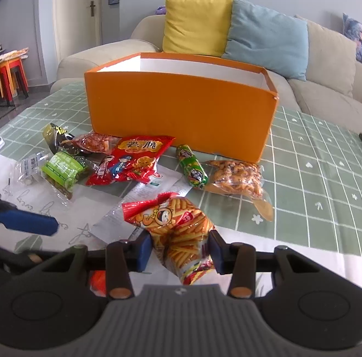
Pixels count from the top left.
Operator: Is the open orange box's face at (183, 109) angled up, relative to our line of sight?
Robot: No.
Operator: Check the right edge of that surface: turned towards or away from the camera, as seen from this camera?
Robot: Towards.
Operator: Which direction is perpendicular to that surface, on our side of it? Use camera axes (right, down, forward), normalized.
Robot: x=-0.27, y=0.65, z=-0.71
